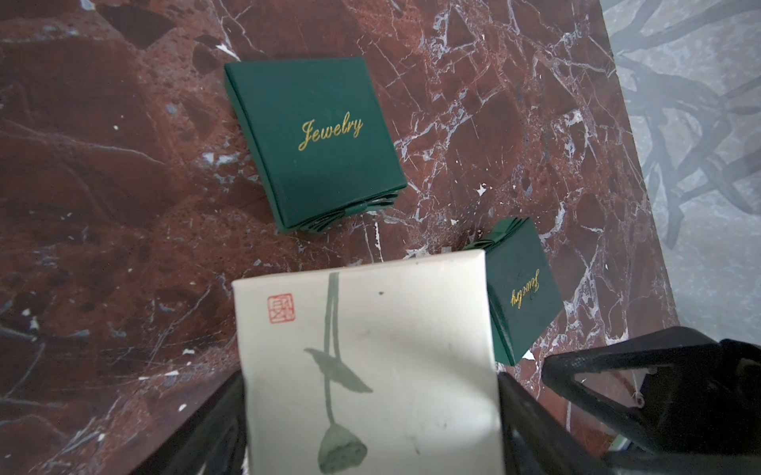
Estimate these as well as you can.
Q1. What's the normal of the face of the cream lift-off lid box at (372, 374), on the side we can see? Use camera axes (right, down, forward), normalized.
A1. [-0.01, -0.06, -1.00]

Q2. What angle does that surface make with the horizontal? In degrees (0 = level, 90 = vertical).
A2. 29°.

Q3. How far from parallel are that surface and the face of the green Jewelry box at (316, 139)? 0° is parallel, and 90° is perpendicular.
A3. 29°.

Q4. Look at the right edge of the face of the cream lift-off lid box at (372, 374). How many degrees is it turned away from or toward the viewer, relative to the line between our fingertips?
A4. 1° toward the viewer.

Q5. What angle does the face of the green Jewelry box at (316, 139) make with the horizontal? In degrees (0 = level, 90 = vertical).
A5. 0°.

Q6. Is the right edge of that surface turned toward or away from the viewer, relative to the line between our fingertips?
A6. Away from the viewer.

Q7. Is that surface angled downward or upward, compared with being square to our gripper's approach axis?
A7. Upward.

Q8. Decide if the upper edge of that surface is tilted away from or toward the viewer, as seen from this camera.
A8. Away from the viewer.

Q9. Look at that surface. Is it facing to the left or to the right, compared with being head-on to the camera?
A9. To the right.

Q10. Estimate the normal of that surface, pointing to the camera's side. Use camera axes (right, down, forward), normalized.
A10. [0.47, -0.12, -0.87]

